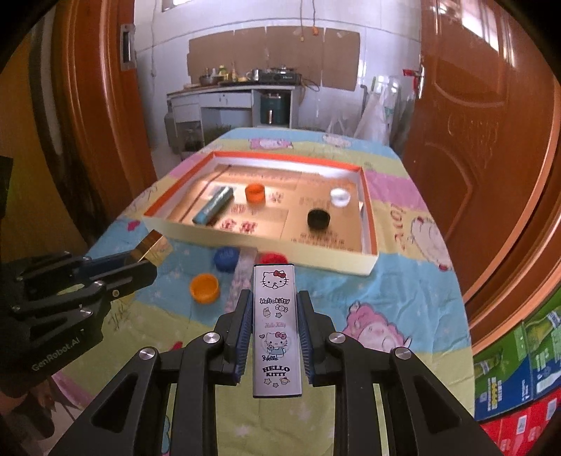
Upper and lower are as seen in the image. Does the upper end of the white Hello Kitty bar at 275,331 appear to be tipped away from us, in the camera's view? Yes
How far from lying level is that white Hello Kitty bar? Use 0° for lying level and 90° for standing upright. 12°
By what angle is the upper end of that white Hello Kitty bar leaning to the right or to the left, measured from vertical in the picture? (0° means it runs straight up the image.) Left by 3°
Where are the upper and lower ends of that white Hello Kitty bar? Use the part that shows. 272,263 and 279,398
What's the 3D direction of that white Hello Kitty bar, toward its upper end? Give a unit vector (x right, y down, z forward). [-0.06, -0.80, 0.60]
